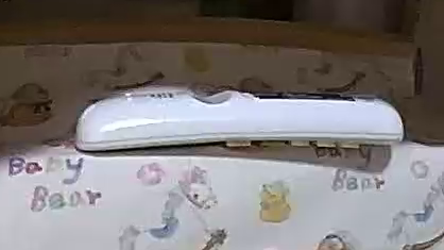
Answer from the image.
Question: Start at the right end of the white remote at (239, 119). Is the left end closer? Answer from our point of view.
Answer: Yes.

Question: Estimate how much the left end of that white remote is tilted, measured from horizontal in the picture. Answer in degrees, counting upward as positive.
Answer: 1

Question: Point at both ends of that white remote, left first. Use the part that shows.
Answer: (74, 125) and (405, 128)

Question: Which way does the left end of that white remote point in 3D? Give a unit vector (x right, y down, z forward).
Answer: (-0.99, -0.02, -0.16)

